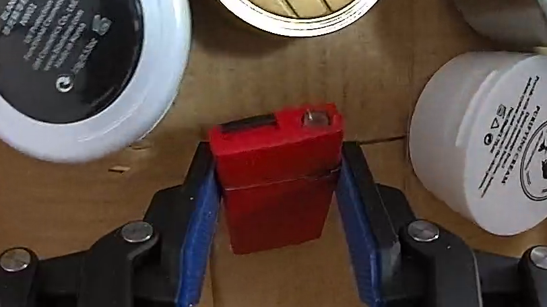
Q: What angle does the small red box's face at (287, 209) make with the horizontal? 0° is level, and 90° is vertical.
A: 31°
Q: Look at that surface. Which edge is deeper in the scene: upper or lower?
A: Lower
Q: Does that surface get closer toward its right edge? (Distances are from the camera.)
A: No
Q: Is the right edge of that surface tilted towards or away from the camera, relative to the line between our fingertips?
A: Away
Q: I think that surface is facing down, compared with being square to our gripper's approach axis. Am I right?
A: Yes
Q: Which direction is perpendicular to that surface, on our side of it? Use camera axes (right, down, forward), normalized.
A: x=0.21, y=0.75, z=-0.63
